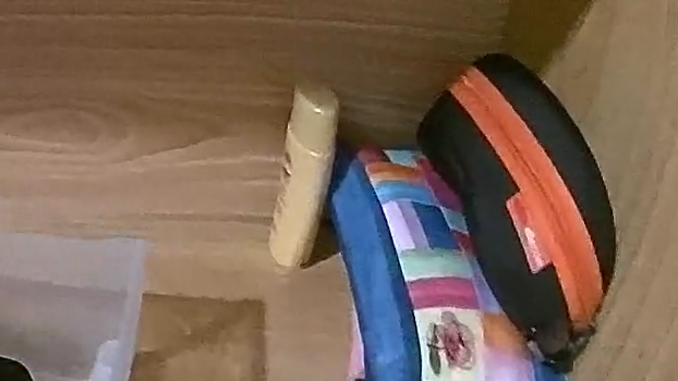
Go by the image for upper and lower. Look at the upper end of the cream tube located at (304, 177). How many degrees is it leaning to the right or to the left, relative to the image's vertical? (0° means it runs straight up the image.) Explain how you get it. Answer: Ends: upper (319, 85); lower (283, 267)
Result: right by 11°
